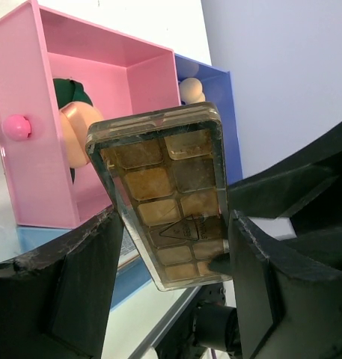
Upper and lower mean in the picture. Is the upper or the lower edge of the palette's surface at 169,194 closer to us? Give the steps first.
Normal (right, down, forward): (0.00, 0.68, -0.73)
Result: the upper edge
